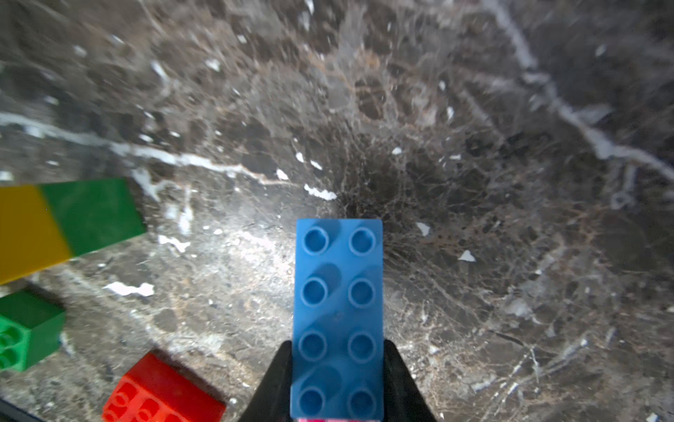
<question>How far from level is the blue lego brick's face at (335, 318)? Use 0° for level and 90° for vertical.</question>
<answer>19°</answer>
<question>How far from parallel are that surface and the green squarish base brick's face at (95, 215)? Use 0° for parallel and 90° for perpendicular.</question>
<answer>83°</answer>
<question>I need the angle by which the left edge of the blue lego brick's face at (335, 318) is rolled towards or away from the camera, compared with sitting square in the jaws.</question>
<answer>away from the camera by 3°</answer>
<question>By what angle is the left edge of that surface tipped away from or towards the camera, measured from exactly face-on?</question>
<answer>away from the camera by 3°</answer>
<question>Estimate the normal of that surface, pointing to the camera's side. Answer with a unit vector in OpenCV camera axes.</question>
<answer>[-0.04, -0.14, -0.99]</answer>
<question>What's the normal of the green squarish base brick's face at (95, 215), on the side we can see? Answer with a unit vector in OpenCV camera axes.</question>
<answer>[0.96, -0.25, -0.13]</answer>
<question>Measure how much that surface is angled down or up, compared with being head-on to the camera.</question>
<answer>up by 18°</answer>
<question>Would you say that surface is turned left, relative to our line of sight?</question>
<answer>no</answer>
